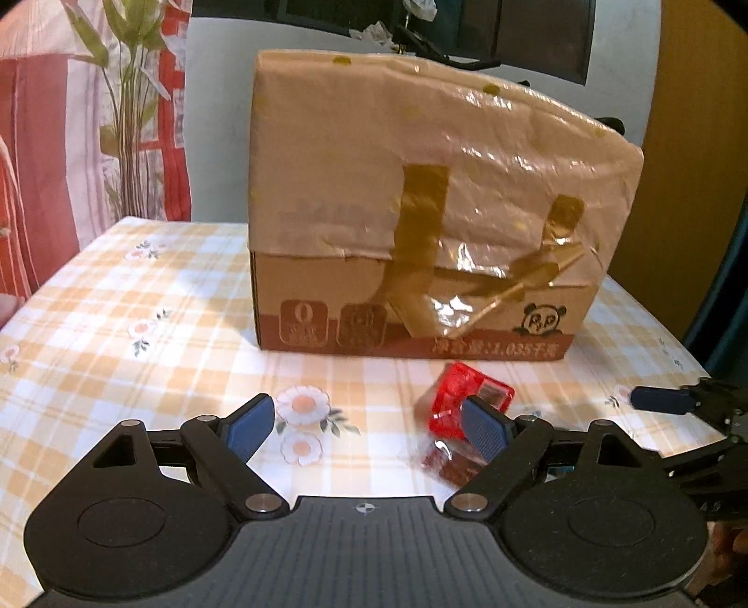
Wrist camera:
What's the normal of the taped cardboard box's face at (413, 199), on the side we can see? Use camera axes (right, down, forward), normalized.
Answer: x=0.07, y=0.56, z=-0.83
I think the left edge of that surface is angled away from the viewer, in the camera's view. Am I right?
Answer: Nope.
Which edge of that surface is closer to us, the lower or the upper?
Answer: Upper.
